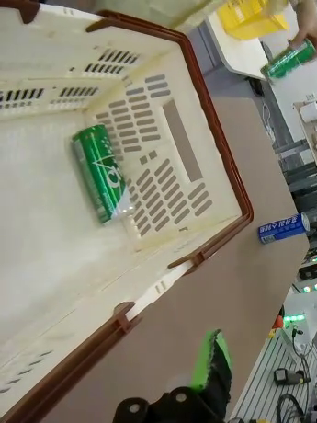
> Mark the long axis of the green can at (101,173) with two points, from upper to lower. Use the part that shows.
(86,128) and (117,218)
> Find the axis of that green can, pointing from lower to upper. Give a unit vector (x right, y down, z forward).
x=-0.38, y=-0.93, z=-0.01
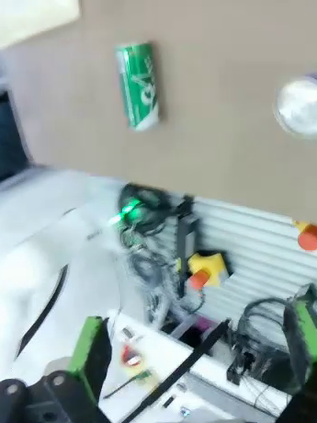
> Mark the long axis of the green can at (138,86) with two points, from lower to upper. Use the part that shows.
(142,129) and (135,43)
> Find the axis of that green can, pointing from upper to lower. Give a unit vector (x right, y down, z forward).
x=0.10, y=0.89, z=0.45
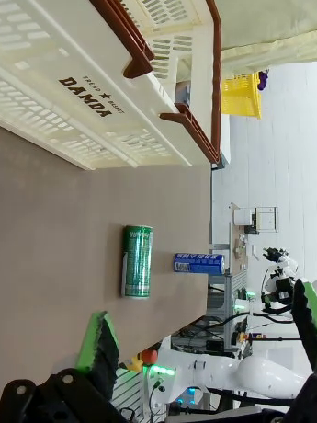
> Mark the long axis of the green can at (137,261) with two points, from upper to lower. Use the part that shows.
(139,226) and (135,297)
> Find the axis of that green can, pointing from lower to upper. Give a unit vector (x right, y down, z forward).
x=0.06, y=-0.99, z=0.12
